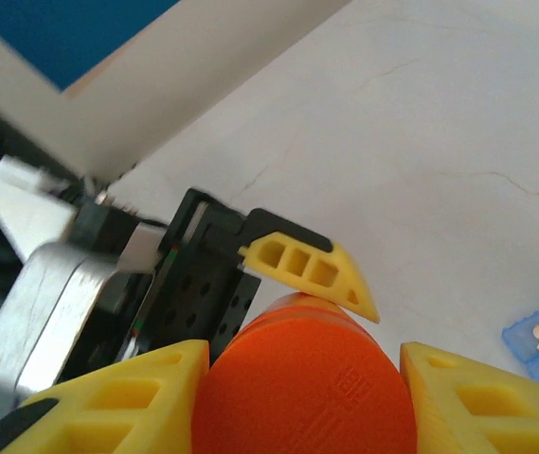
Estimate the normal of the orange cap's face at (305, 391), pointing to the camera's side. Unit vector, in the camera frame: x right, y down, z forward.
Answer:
x=-0.08, y=-0.19, z=-0.98
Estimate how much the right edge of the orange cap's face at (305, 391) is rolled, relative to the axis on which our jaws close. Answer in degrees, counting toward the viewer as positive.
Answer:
-1
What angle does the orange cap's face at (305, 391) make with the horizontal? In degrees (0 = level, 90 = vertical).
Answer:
28 degrees
